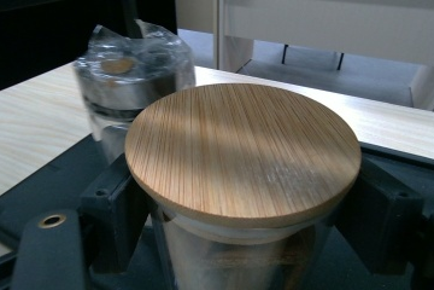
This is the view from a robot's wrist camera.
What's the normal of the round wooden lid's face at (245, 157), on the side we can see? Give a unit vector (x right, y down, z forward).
x=0.02, y=-0.80, z=-0.60
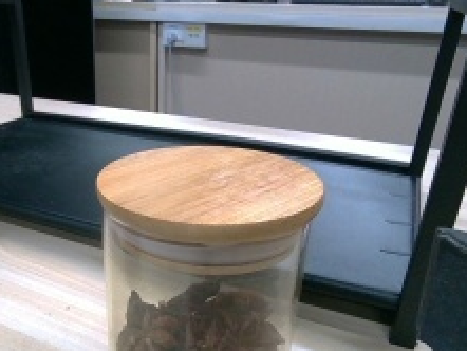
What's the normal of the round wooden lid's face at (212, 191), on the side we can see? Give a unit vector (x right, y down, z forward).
x=0.06, y=-0.94, z=-0.35
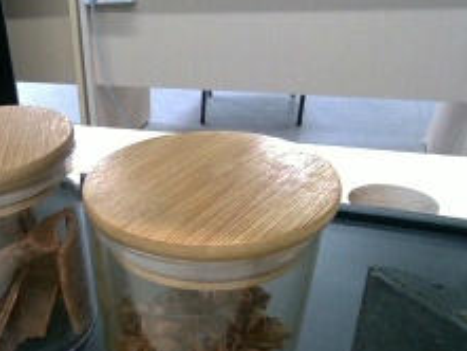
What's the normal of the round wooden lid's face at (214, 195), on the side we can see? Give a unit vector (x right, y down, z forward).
x=0.04, y=-0.90, z=-0.44
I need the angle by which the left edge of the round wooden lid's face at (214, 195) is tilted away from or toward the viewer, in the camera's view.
4° toward
